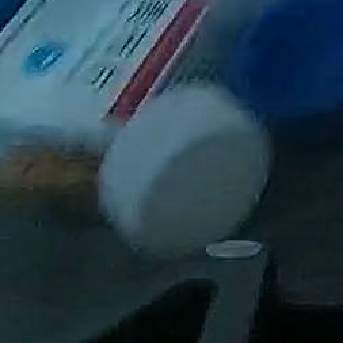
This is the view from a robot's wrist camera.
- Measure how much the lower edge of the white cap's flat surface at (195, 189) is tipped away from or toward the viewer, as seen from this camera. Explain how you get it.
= Normal (right, down, forward): (0.26, 0.40, -0.88)
Result: 26° away from the viewer
